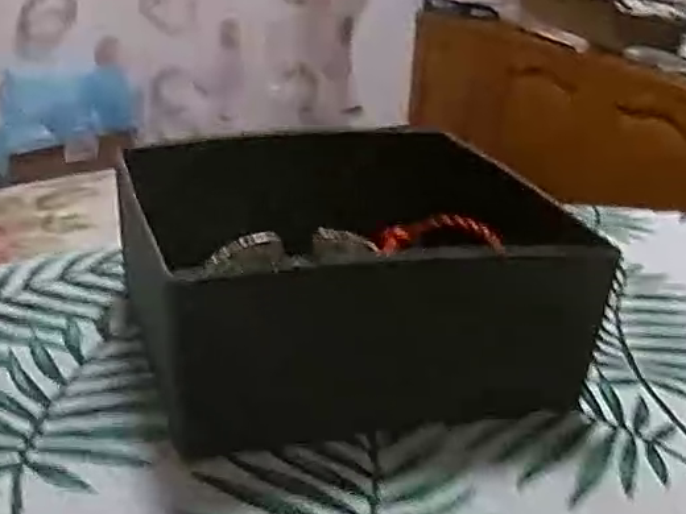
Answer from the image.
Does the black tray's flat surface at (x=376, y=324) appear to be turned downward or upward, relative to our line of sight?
Down
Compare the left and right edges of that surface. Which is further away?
Right
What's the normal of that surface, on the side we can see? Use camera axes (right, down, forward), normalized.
(0.32, 0.42, -0.85)
